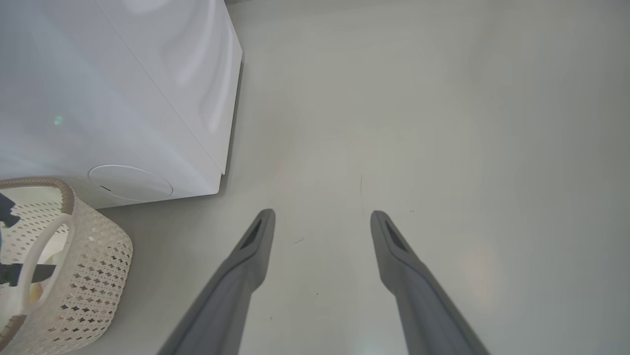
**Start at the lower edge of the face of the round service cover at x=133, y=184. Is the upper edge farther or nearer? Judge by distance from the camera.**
Nearer

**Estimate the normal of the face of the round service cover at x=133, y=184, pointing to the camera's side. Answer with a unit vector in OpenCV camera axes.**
[0.08, 0.84, -0.54]

